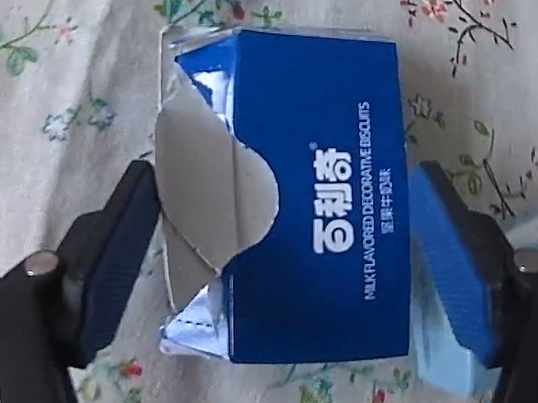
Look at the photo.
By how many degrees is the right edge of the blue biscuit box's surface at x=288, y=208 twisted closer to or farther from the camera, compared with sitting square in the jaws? 8 deg farther
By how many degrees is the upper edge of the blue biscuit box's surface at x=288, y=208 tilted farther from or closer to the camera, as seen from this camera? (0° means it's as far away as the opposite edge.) 3 deg farther
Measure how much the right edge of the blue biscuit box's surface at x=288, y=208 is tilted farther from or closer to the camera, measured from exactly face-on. 10 deg farther
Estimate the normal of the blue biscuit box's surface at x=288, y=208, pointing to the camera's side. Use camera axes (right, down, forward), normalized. [0.13, -0.06, -0.99]
